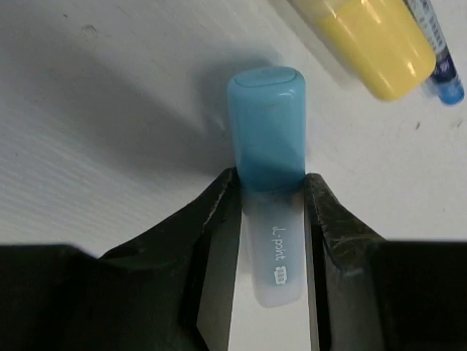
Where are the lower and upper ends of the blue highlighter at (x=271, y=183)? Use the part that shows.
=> (x=280, y=306) and (x=263, y=67)
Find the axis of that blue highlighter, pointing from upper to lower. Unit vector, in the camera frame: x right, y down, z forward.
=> x=0.11, y=0.75, z=0.65
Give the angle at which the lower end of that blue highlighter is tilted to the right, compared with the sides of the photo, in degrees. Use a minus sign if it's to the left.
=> 4
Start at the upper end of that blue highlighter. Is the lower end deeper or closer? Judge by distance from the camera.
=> deeper
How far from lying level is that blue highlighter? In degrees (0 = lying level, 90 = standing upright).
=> 3°
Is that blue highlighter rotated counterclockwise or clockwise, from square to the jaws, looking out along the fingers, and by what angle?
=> counterclockwise by 1°
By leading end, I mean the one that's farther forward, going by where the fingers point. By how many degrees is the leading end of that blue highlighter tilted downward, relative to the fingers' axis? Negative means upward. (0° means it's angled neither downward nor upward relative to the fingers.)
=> -75
